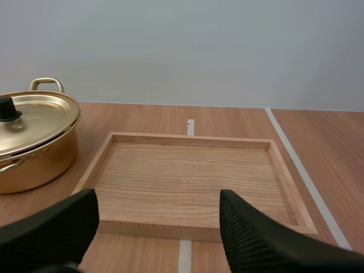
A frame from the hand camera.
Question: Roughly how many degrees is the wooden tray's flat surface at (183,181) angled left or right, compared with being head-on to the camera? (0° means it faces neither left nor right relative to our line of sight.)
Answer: 1 degree right

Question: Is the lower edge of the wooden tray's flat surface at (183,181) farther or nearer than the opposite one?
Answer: nearer

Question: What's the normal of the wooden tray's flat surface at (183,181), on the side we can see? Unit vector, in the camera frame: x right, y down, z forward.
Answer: (0.00, -0.82, -0.58)

